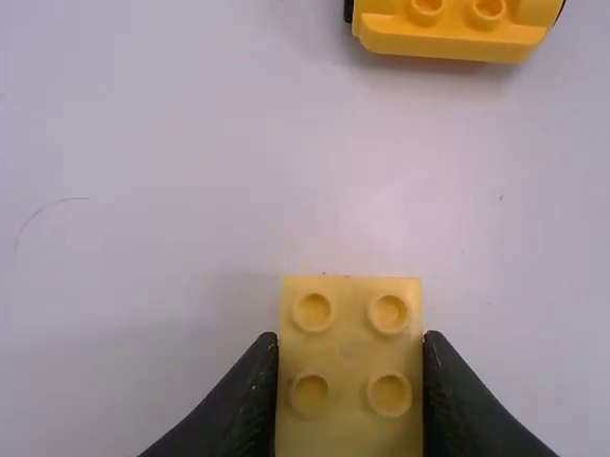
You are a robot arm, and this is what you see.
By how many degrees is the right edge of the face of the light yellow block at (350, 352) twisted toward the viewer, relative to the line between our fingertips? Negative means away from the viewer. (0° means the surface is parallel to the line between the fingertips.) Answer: 1
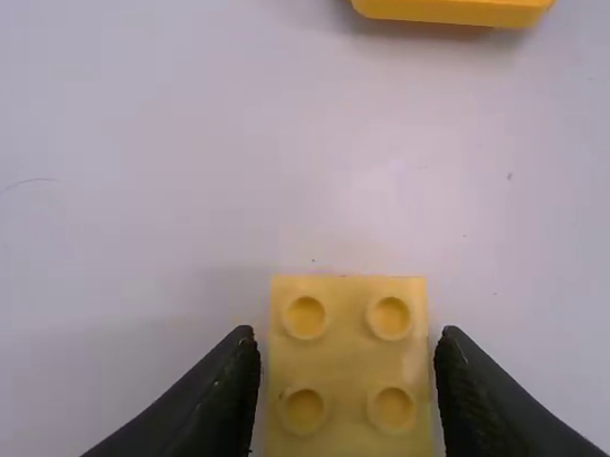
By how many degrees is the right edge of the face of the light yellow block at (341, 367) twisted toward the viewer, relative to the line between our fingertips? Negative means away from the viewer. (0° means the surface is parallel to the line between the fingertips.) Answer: 0
